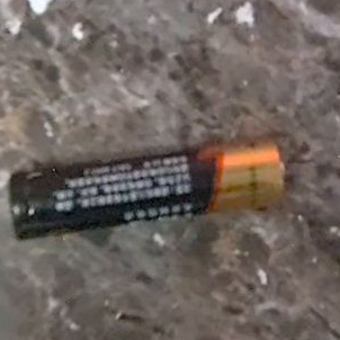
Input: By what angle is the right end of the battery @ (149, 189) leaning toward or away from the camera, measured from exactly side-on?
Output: 4 deg away from the camera
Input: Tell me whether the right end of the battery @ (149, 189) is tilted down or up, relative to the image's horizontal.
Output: up
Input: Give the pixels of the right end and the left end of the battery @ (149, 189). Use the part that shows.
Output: (283, 168) and (10, 210)
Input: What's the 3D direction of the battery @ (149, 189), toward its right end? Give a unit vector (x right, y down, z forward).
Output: (0.99, -0.14, 0.10)
